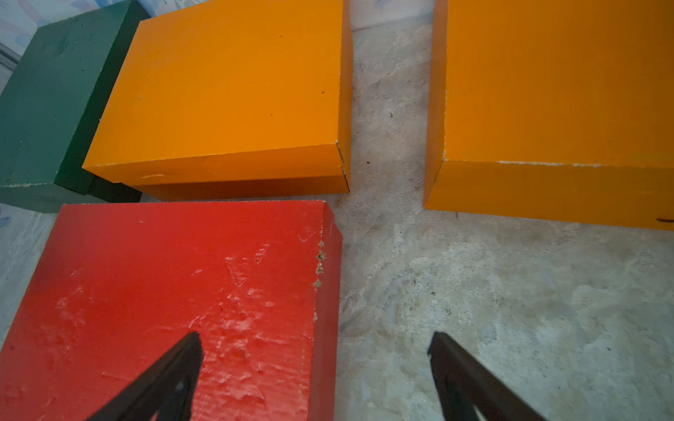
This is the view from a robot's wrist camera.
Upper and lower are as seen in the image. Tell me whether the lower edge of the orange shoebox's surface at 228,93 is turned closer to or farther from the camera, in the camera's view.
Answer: Closer.
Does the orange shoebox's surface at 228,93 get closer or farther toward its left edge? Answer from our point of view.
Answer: Farther.
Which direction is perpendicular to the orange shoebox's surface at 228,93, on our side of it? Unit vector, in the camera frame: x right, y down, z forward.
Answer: x=-0.18, y=-0.35, z=-0.92
